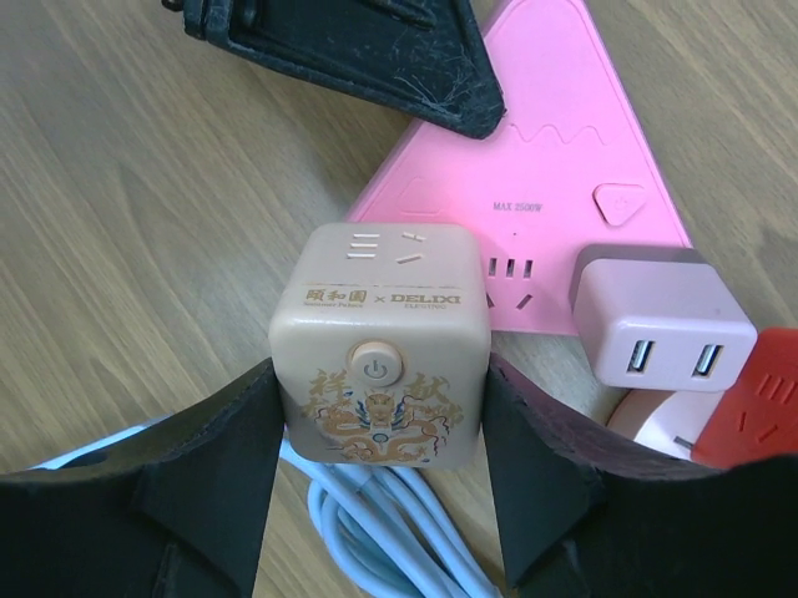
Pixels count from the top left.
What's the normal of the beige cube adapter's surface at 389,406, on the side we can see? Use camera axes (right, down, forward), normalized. [-0.08, 0.50, -0.86]
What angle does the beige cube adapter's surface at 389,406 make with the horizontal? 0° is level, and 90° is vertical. 29 deg
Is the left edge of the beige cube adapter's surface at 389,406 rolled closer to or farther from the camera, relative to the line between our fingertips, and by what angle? farther from the camera by 4 deg
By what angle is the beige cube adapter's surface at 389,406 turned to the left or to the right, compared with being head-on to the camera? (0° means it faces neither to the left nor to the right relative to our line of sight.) to the left by 7 deg
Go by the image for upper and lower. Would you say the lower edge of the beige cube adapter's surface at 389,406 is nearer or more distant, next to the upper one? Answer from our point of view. more distant
